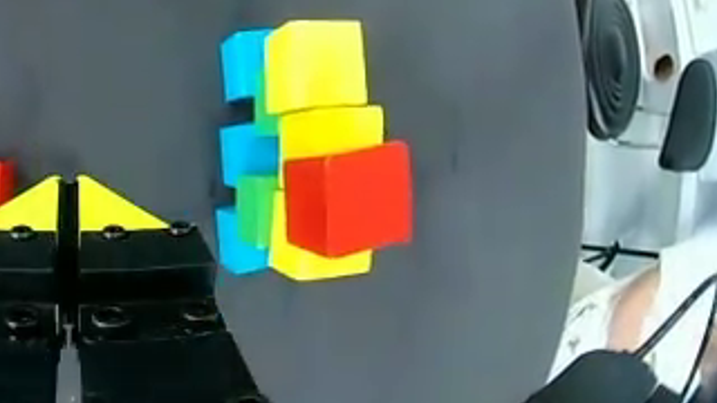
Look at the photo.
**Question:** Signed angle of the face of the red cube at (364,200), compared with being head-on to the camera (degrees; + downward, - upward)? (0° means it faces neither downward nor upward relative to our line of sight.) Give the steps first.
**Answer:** Normal (right, down, forward): x=0.47, y=0.09, z=-0.88
Result: 5

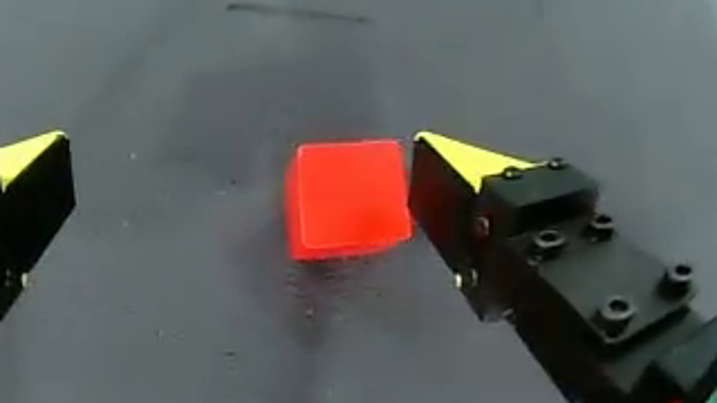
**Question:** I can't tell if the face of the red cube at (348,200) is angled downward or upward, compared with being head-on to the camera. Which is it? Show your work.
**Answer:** Normal (right, down, forward): x=0.24, y=-0.24, z=-0.94
Result: Upward.

